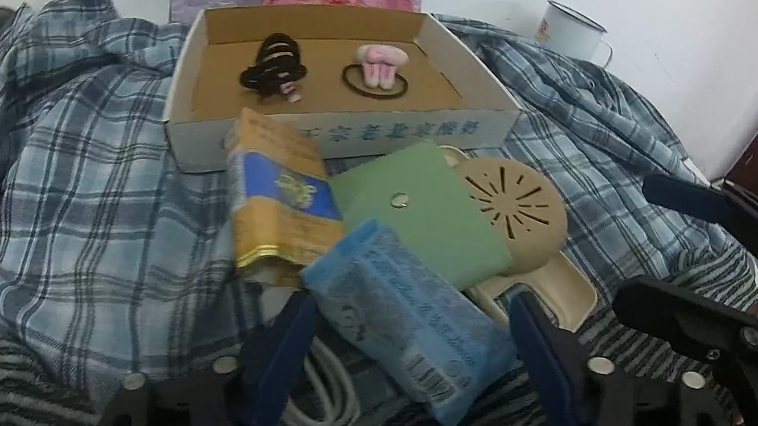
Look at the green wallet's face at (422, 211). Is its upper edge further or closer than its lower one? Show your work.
Normal (right, down, forward): x=-0.19, y=-0.60, z=-0.78
Result: further
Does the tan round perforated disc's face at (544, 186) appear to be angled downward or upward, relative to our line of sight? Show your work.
Normal (right, down, forward): x=-0.01, y=-0.60, z=-0.80
Result: up
